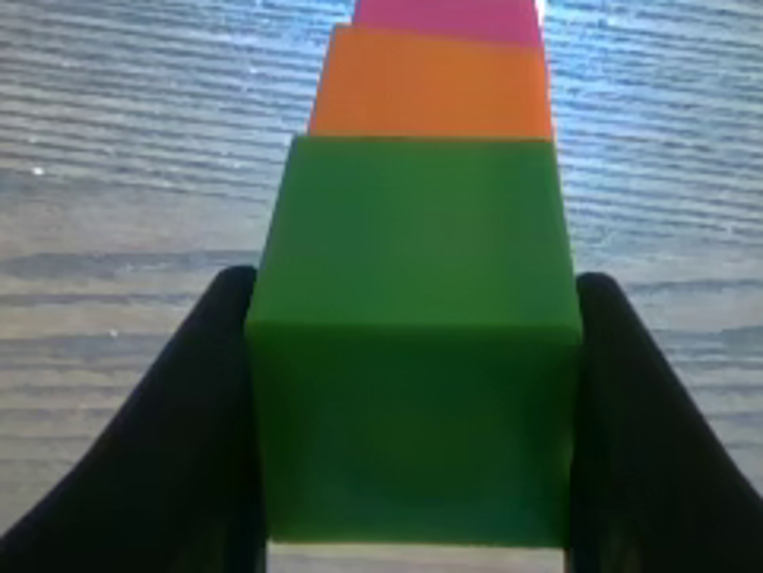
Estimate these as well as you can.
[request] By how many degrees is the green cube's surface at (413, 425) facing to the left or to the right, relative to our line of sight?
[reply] 4° left.
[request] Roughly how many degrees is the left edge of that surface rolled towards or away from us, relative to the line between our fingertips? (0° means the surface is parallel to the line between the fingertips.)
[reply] 2° away.
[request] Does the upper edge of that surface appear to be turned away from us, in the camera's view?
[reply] No.
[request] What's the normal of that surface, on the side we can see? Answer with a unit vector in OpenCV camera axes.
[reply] x=-0.08, y=0.53, z=-0.84
